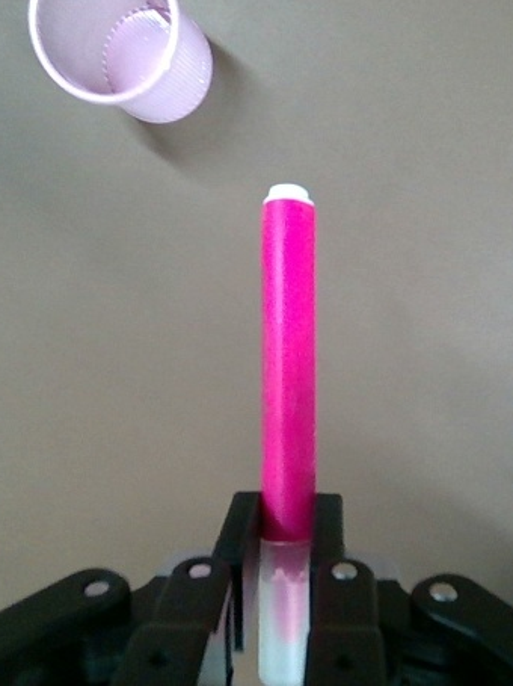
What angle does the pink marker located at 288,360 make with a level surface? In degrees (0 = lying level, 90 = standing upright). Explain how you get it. Ends: upper 287,185; lower 290,541
Axis, lower to upper (right, down, forward): x=0.00, y=-0.99, z=0.10
Up: x=-0.16, y=0.22, z=-0.96
Result: 18 degrees.
